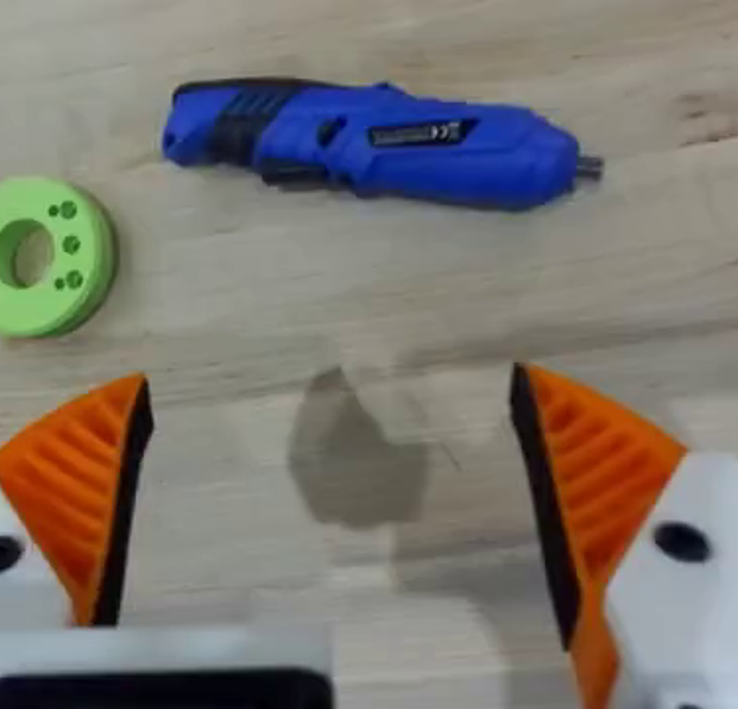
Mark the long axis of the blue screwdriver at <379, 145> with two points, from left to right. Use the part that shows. <163, 118> and <602, 172>
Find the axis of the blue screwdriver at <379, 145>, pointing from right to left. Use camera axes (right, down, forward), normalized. [-0.96, -0.19, 0.19]
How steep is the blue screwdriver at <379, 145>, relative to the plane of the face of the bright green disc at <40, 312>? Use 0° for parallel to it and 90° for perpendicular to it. 3 degrees.
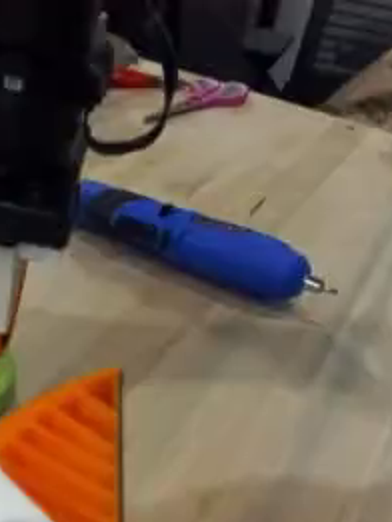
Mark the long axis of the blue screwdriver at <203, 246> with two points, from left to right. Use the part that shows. <75, 198> and <333, 296>
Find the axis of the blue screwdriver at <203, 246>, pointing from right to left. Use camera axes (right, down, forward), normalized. [-0.89, -0.35, 0.29]
